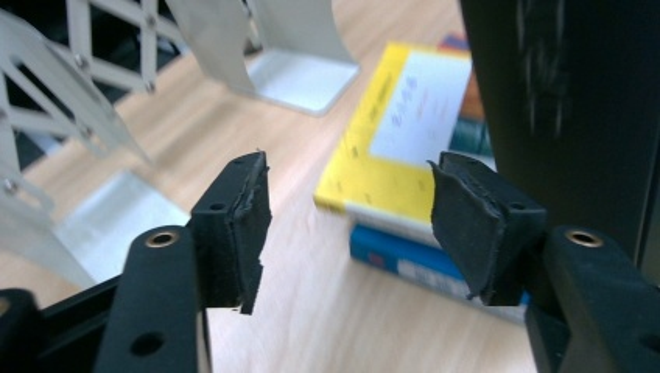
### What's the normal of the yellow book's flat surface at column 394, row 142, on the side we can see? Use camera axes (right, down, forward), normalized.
x=-0.16, y=-0.54, z=-0.82

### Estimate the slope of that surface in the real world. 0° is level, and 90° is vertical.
3°

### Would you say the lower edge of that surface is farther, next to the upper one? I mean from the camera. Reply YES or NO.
NO

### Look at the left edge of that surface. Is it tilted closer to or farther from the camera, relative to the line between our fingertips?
farther

